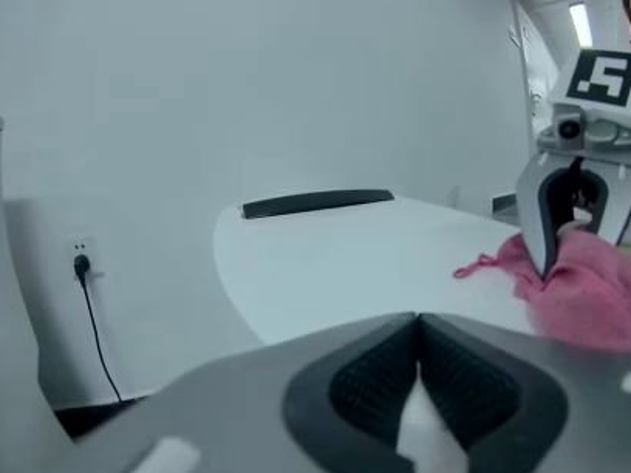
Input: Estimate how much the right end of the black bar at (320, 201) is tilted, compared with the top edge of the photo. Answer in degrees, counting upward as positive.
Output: 7
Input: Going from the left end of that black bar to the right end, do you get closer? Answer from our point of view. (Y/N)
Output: N
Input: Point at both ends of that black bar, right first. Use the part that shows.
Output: (393, 192) and (242, 211)
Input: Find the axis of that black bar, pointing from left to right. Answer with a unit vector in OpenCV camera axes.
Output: (0.91, -0.19, 0.36)
